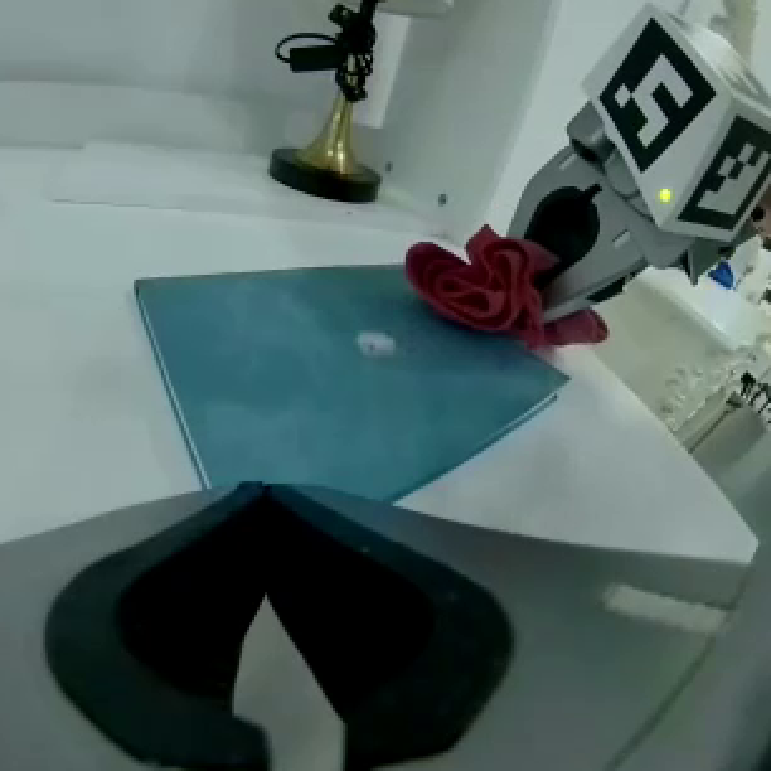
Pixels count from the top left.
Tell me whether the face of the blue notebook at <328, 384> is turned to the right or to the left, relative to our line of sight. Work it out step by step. Normal (right, down, forward): (0.38, -0.69, -0.61)
Result: To the right.
